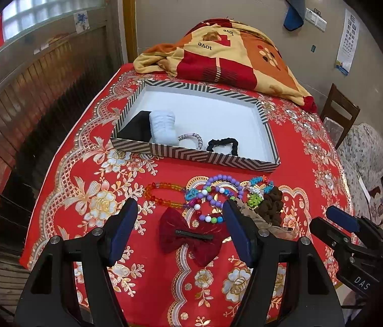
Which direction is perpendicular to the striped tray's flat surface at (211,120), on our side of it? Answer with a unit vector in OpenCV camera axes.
[0.13, -0.53, -0.84]

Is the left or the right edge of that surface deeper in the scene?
right

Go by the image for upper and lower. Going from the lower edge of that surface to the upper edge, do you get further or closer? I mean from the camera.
further

